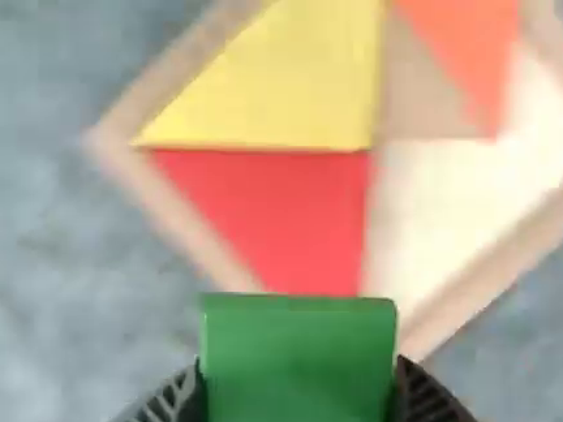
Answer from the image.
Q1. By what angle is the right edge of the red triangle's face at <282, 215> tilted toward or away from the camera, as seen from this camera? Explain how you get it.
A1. Normal (right, down, forward): (-0.05, 0.12, -0.99)
Result: 3° toward the camera

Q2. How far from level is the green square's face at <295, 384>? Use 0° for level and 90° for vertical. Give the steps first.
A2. Normal (right, down, forward): (-0.05, 0.07, -1.00)
Up: (-0.03, 0.11, -0.99)
Result: 3°

